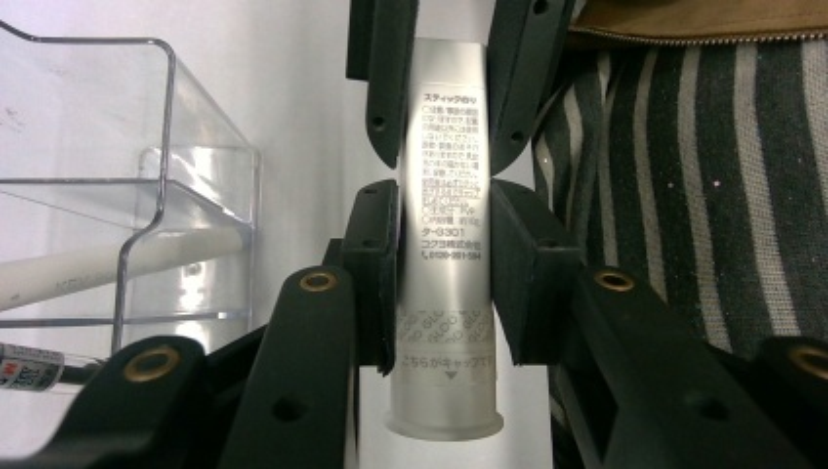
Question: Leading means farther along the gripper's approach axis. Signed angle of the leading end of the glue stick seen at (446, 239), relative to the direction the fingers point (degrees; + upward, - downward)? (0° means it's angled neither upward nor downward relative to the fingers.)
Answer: 62

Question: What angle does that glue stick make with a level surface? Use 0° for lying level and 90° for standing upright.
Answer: 0 degrees

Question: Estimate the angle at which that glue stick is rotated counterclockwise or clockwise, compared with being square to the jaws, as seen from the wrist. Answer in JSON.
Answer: {"direction": "CW", "degrees": 2}

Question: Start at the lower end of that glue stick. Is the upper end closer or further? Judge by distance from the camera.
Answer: further

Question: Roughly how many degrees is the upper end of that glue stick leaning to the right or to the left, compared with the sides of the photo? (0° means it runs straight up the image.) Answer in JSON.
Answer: {"direction": "right", "degrees": 2}

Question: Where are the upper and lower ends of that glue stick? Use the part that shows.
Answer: (452, 39) and (440, 440)

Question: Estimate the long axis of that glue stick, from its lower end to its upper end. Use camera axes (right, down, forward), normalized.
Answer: x=0.04, y=-0.98, z=0.17

